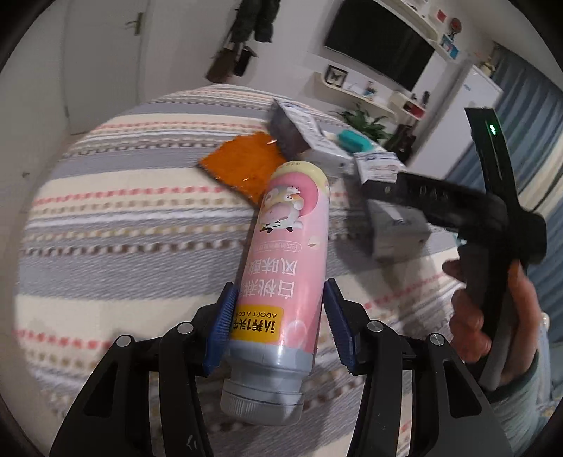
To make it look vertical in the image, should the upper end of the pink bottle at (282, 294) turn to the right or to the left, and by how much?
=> turn it 10° to the left
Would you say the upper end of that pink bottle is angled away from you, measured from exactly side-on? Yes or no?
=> yes
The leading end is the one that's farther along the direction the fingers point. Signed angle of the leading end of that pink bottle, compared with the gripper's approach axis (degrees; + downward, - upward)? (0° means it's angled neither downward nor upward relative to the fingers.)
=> -40
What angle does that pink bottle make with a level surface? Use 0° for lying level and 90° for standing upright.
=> 4°
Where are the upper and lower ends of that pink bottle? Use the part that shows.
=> (303, 161) and (258, 424)
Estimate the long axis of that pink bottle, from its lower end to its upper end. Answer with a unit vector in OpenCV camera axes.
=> (0.16, -0.80, 0.59)
